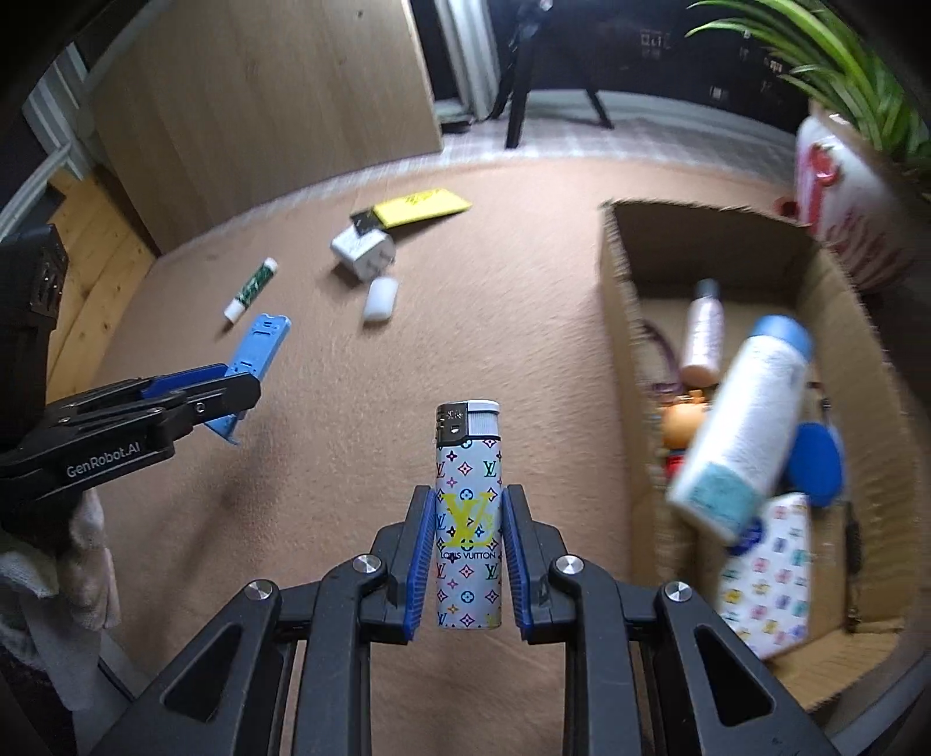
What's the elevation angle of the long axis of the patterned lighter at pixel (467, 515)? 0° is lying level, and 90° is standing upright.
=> 4 degrees
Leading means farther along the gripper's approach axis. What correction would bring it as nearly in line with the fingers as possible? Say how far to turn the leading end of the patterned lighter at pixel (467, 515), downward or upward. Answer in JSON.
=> {"turn": "down", "degrees": 55}
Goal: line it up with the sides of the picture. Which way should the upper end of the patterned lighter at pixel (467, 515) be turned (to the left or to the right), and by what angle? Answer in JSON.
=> {"turn": "none", "degrees": 0}
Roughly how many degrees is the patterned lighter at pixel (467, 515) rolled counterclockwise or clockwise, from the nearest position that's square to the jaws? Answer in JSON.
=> {"direction": "none", "degrees": 0}
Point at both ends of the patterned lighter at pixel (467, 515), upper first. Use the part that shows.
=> (468, 400) and (467, 629)
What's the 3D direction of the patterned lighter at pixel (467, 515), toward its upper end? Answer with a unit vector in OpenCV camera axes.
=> (0.01, -0.91, 0.41)
